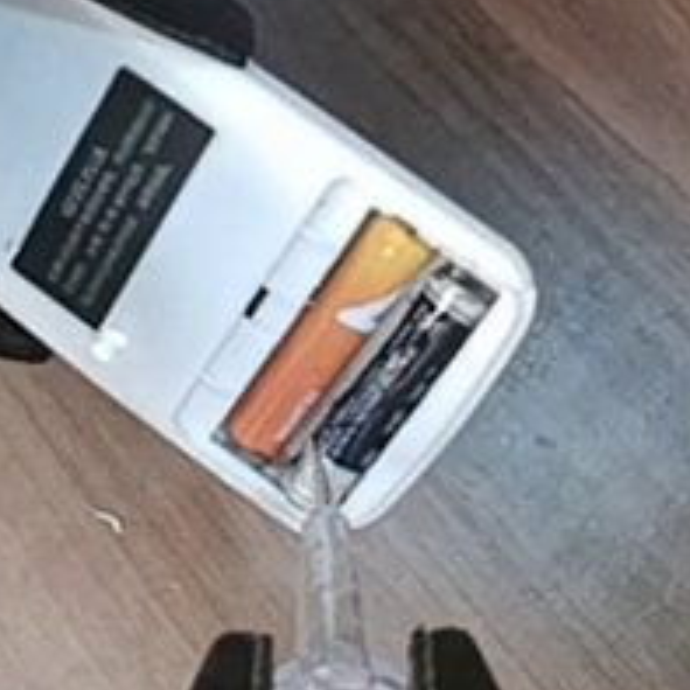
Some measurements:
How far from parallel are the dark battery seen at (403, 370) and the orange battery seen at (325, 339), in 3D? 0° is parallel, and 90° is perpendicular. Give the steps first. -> Ends: lower (333, 463); upper (471, 275)
Axis, upper to lower (right, down, forward): [-0.55, 0.77, 0.32]
Other ends: upper (405, 225); lower (243, 453)
Other axis, lower to upper: [0.54, -0.76, -0.35]
Result: 2°
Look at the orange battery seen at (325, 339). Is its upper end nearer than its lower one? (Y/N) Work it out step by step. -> Ends: upper (405, 225); lower (243, 453)
Axis, lower to upper (right, down, forward): [0.54, -0.76, -0.35]
Result: Y
